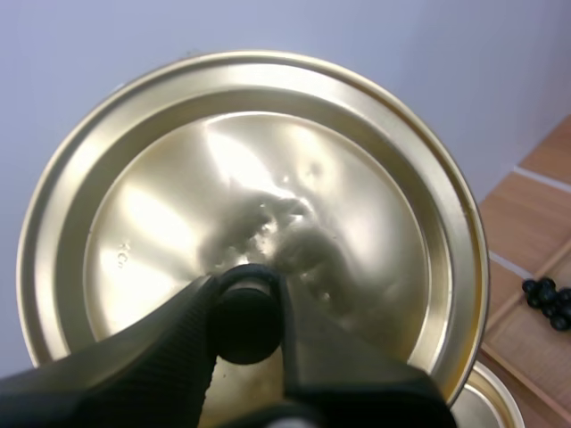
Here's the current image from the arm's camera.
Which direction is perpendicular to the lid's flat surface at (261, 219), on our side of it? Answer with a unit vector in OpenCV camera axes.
[0.00, 0.07, -1.00]
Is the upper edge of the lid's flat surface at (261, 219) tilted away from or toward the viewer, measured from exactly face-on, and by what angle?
5° toward
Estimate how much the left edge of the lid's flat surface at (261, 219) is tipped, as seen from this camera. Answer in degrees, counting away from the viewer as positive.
4
